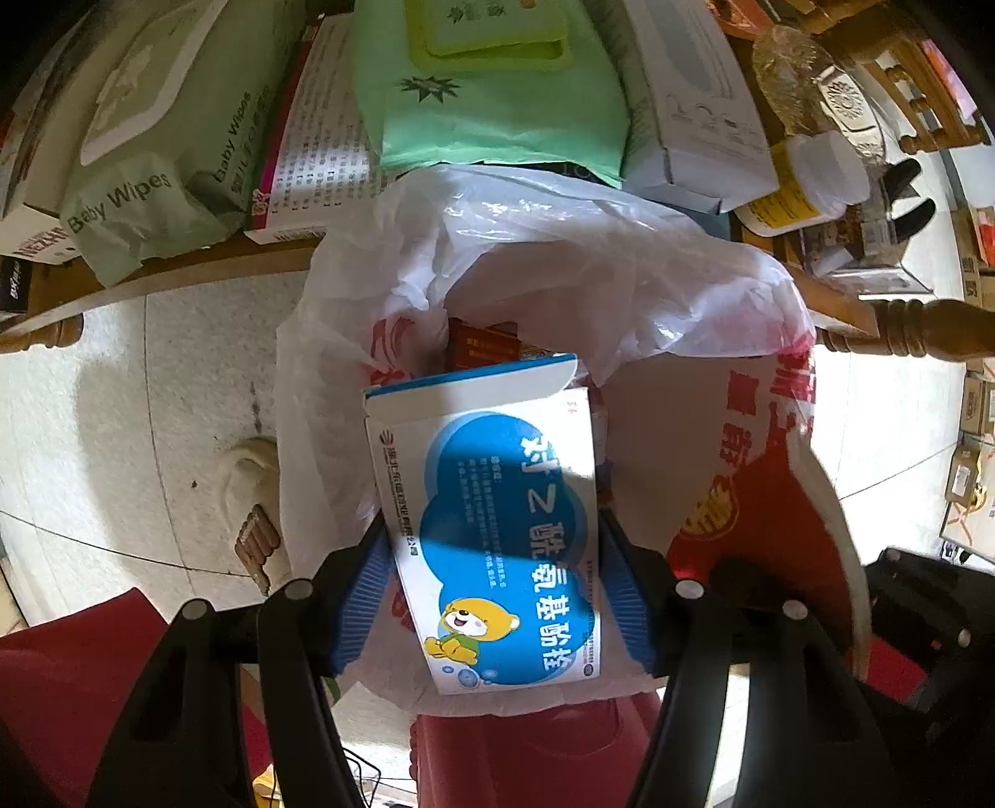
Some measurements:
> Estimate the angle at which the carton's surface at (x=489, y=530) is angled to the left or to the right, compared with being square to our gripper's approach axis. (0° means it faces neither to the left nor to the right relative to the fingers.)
left by 2 deg
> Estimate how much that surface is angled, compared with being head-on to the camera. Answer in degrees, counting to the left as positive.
2
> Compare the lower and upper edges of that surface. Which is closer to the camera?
upper
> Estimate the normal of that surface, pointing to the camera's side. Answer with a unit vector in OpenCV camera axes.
(-0.01, 0.12, -0.99)
